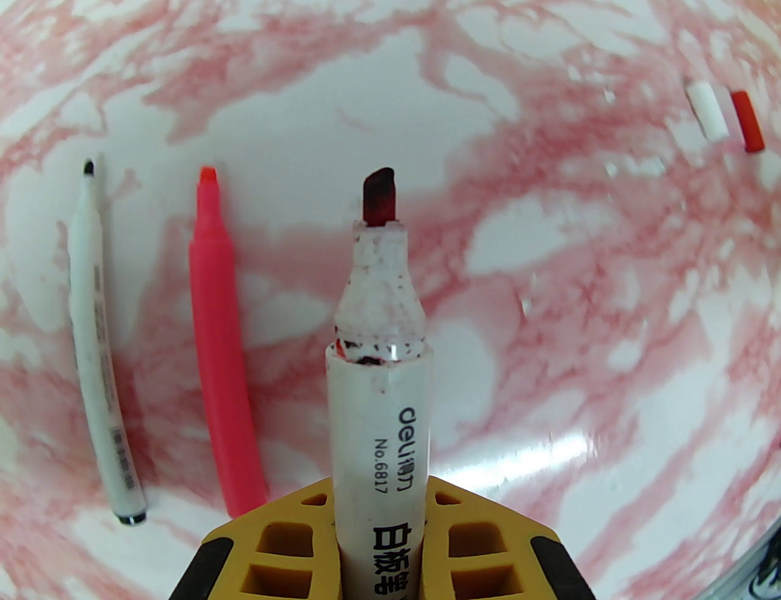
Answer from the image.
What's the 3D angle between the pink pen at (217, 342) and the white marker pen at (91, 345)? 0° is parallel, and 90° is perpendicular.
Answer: 1 degree
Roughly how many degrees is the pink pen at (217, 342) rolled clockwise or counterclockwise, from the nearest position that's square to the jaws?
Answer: 8 degrees CCW
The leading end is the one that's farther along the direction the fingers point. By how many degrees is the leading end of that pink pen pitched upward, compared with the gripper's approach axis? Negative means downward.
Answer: 60
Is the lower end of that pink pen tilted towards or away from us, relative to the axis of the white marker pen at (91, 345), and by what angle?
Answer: 0 degrees
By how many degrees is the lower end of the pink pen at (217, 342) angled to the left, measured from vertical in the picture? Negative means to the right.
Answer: -7
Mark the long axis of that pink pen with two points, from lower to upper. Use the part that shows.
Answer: (251, 514) and (206, 166)
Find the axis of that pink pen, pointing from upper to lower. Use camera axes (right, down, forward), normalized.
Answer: x=0.12, y=0.99, z=-0.02
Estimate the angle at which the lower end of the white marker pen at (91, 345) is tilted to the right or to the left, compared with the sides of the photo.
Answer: 7 degrees right
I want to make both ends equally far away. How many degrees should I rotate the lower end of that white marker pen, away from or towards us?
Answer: 0 degrees
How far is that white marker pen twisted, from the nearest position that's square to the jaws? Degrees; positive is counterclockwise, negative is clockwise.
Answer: 9
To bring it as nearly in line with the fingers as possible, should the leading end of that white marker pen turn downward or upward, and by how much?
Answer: turn it 60 degrees down
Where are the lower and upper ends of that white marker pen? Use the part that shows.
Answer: (134, 524) and (89, 160)
